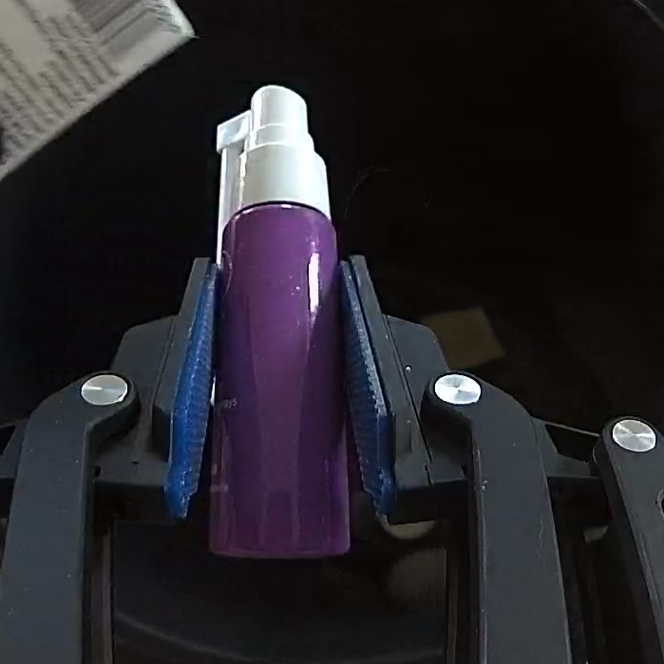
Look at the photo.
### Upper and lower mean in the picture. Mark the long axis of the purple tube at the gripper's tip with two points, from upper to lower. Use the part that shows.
(278, 203) and (281, 557)

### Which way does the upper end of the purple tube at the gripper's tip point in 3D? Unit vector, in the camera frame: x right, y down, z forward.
[-0.05, -0.95, 0.30]

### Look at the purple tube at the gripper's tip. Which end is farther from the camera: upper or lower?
Upper

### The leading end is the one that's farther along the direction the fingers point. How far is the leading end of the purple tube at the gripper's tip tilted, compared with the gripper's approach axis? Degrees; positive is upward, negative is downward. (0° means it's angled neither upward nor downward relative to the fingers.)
39

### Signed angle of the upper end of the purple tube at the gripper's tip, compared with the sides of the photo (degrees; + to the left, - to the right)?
1

